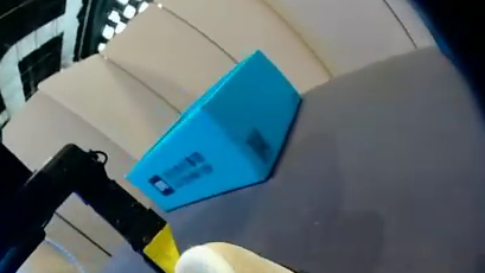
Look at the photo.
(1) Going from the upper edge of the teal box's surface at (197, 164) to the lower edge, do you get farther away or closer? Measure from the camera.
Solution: Farther away
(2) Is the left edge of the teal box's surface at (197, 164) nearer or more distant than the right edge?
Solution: More distant
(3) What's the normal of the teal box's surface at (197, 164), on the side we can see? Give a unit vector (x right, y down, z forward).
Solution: x=-0.38, y=0.55, z=-0.74
